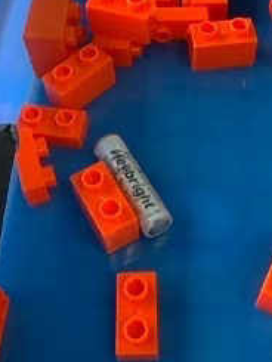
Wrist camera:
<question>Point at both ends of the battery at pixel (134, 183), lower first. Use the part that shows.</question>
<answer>(164, 231) and (104, 136)</answer>
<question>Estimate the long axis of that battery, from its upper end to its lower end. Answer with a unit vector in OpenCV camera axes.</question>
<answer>x=0.48, y=0.75, z=-0.45</answer>
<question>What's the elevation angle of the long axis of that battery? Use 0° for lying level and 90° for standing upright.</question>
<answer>1 degree</answer>
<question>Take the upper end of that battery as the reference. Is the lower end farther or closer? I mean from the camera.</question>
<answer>closer</answer>
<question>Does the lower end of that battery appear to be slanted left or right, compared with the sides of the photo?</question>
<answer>right</answer>
